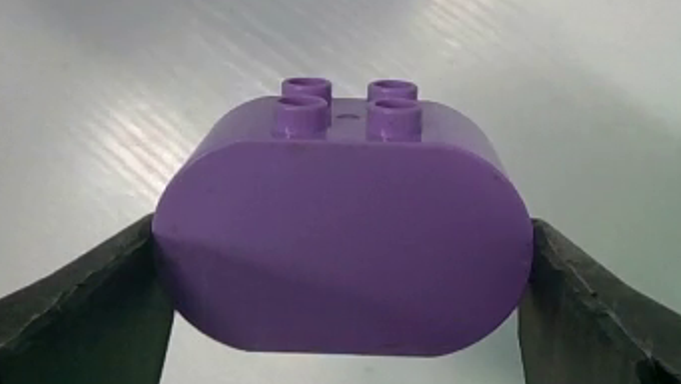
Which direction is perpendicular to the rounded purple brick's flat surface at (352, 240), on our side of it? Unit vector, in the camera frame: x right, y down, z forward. x=-0.06, y=0.31, z=-0.95
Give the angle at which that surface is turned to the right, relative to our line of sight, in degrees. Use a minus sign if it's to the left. -3
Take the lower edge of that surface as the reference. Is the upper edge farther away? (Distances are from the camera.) no
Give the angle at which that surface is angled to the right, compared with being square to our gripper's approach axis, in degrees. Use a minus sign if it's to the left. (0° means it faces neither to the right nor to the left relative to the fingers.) 0
